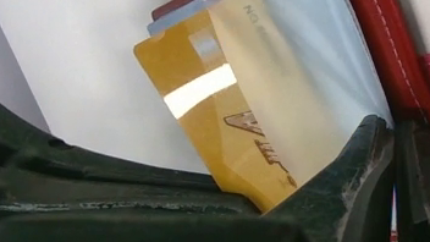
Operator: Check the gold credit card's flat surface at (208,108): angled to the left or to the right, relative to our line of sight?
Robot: Left
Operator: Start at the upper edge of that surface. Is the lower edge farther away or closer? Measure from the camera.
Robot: Farther away
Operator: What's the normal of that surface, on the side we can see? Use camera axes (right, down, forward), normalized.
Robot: [-0.58, 0.41, -0.70]
